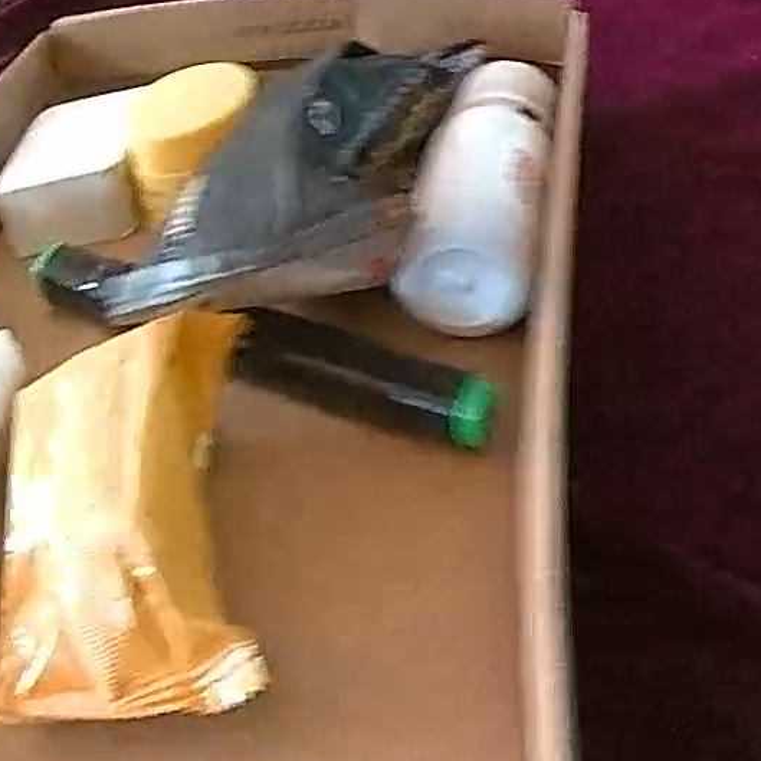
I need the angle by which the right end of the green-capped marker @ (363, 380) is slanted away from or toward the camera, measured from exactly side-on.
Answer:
24 degrees toward the camera
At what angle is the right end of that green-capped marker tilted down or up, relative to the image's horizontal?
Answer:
19 degrees down
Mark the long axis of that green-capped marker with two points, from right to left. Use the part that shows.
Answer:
(493, 423) and (237, 335)
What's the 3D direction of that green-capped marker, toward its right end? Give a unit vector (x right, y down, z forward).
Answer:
[0.88, 0.27, -0.38]
